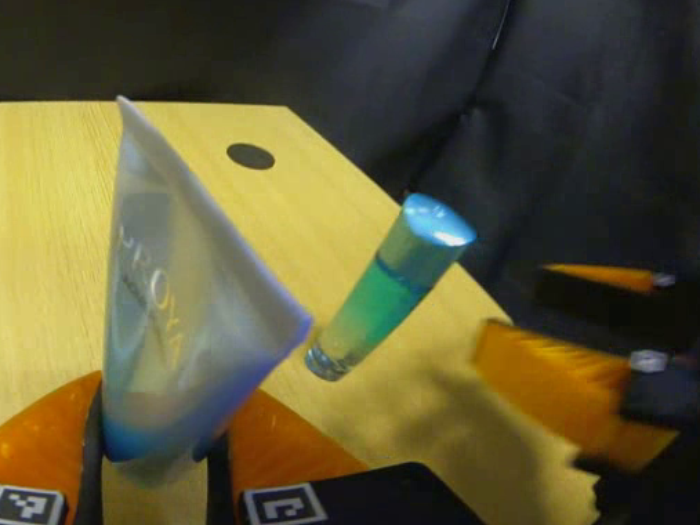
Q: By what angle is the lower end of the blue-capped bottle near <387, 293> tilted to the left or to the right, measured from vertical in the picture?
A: left by 38 degrees
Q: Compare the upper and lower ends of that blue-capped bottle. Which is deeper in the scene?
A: lower
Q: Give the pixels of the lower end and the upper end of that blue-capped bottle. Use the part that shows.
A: <316, 374> and <448, 206>
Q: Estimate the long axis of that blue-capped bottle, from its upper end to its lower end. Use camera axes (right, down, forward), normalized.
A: x=-0.37, y=0.67, z=0.65
